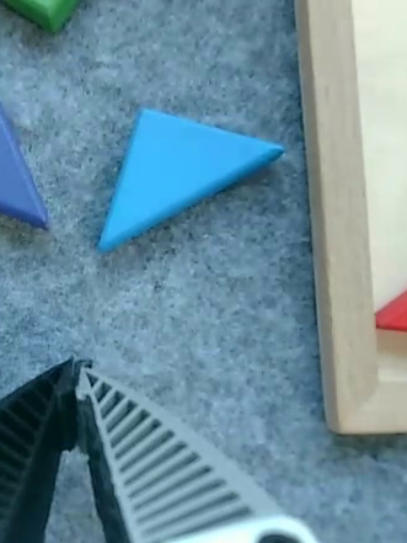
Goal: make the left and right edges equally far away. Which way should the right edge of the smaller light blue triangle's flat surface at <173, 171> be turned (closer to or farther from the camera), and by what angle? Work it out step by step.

Normal (right, down, forward): (0.12, -0.08, -0.99)
Result: Turn it closer to the camera by 4 degrees

